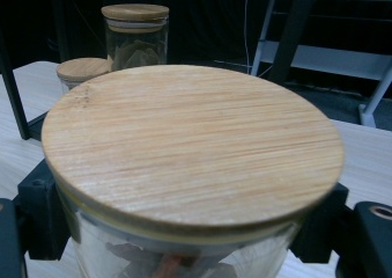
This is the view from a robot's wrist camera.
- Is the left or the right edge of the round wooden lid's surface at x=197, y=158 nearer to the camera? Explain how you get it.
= Normal (right, down, forward): [0.14, -0.79, -0.60]
Result: Left.
